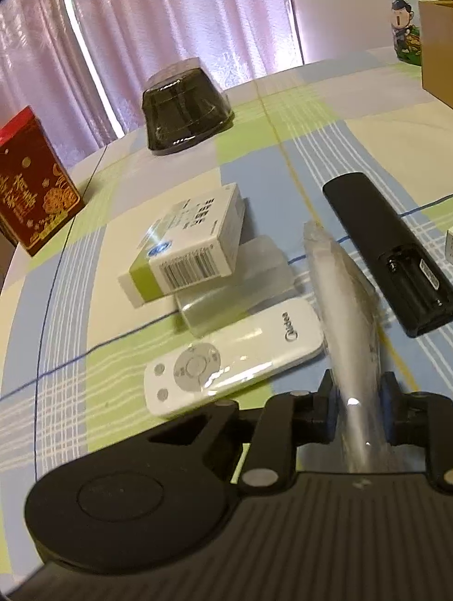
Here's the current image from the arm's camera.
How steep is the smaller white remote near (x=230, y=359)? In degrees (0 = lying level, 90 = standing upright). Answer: 1°.
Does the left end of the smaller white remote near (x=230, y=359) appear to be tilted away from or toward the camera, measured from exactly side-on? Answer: Away.
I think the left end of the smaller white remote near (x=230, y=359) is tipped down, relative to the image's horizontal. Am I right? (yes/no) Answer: Yes.
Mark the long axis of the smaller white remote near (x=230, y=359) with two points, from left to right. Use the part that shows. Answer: (x=143, y=398) and (x=318, y=320)
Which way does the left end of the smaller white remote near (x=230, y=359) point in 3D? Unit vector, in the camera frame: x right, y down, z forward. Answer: [-0.90, 0.40, 0.16]
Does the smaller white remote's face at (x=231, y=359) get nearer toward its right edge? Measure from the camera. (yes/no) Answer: Yes.
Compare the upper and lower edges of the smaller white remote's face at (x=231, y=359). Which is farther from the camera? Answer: Upper.
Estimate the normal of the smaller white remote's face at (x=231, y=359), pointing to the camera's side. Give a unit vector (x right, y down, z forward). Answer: [-0.38, -0.55, -0.75]
